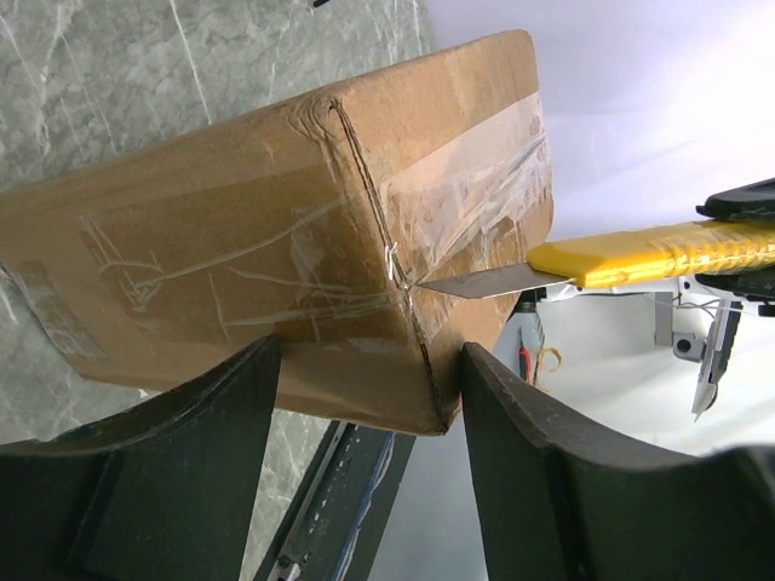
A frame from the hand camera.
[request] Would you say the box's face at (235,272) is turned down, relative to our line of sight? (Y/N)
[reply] Y
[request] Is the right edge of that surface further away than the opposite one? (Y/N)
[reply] N
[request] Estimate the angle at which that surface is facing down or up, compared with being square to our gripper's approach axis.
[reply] 16° up
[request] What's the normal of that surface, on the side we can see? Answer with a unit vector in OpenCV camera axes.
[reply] x=-0.46, y=0.49, z=-0.74
